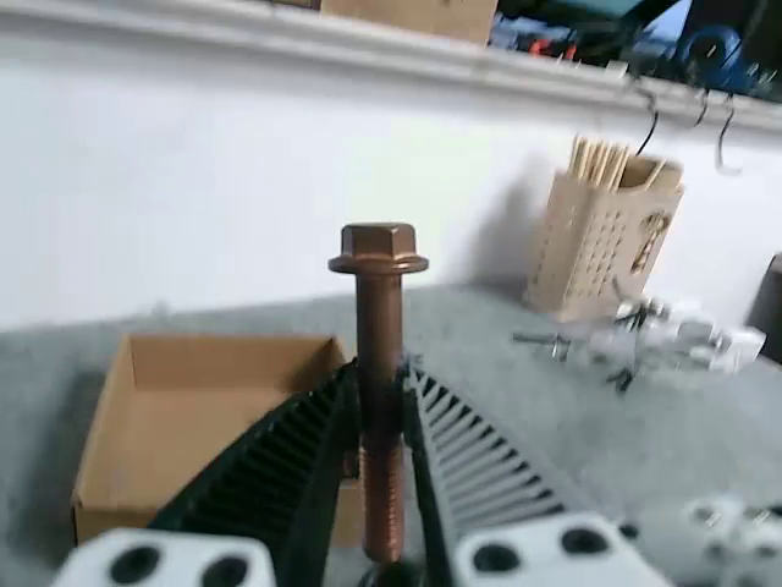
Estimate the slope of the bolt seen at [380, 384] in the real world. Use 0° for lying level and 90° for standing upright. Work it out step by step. Ends: upper [378, 224]; lower [382, 562]
Axis, lower to upper (right, down, forward): (-0.01, -0.98, -0.21)
Up: (0.15, -0.91, -0.40)
Result: 75 deg
